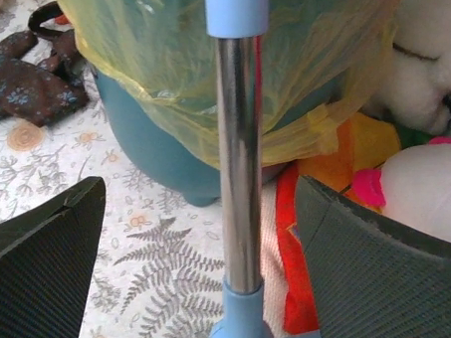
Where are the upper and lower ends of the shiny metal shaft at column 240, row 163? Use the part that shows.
column 237, row 38 and column 242, row 293
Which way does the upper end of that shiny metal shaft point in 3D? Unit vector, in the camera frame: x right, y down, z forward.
x=-0.03, y=-0.85, z=-0.53
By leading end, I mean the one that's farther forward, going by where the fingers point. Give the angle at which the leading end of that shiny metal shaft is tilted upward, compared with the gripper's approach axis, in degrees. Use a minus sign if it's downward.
67
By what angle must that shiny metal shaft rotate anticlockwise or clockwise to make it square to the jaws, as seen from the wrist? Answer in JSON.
{"turn": "clockwise", "degrees": 3}
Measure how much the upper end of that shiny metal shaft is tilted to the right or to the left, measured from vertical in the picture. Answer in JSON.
{"direction": "left", "degrees": 1}
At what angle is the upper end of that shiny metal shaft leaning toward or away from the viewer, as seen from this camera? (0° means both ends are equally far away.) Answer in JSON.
{"direction": "toward", "degrees": 35}
